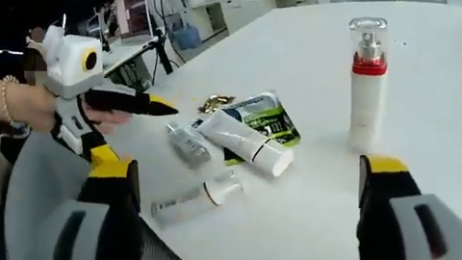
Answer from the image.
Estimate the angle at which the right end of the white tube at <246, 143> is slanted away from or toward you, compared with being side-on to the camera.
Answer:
48° toward
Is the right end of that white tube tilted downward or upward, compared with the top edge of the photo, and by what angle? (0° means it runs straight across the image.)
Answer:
29° down
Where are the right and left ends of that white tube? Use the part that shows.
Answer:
<289, 165> and <203, 117>
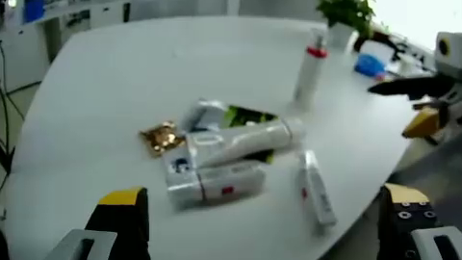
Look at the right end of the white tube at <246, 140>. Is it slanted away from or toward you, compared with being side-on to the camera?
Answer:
Away
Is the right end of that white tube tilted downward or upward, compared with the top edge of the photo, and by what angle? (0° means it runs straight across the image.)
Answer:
13° up
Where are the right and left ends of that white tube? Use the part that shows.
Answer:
<303, 126> and <189, 153>
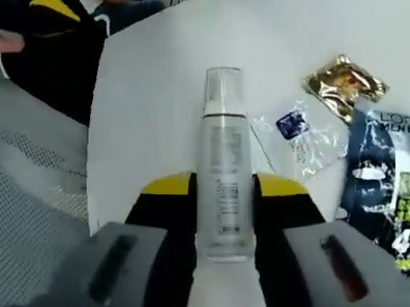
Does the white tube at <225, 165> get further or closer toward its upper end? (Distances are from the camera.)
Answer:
Further
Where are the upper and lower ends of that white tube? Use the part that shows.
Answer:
<224, 68> and <225, 261>
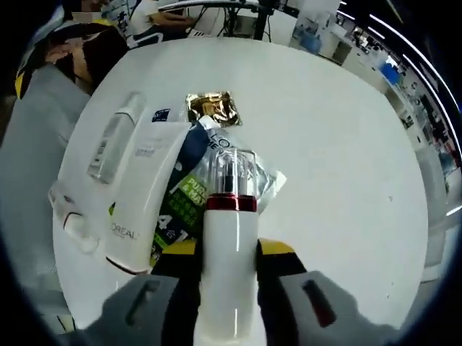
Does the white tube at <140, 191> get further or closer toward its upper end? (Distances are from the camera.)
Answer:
Further
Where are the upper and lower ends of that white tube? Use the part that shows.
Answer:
<172, 115> and <125, 271>
